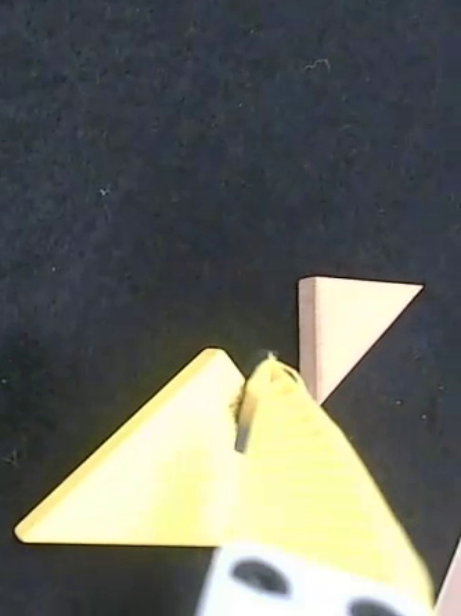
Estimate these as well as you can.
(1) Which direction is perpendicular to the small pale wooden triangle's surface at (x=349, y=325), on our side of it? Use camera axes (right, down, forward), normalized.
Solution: (0.60, -0.05, -0.80)
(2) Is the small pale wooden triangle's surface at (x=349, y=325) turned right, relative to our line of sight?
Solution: Yes.
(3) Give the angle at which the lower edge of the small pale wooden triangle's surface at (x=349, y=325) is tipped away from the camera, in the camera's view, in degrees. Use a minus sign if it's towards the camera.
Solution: -2
